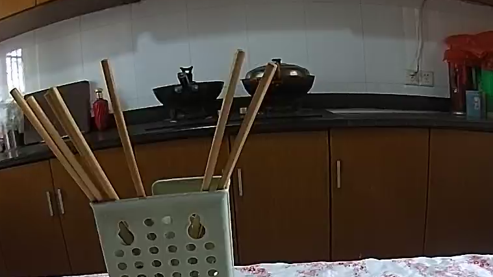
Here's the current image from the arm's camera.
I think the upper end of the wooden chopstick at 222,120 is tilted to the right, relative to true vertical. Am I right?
Yep
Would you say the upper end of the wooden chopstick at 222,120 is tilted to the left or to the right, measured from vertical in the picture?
Right
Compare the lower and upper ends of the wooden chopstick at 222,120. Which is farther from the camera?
Lower
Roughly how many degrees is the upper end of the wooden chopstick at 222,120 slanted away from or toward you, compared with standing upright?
19° toward
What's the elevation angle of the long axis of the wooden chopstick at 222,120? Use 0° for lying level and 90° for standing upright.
65°
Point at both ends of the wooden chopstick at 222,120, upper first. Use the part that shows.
242,49 and 204,191
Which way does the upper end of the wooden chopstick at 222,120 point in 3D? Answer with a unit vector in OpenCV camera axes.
(0.26, -0.89, -0.38)
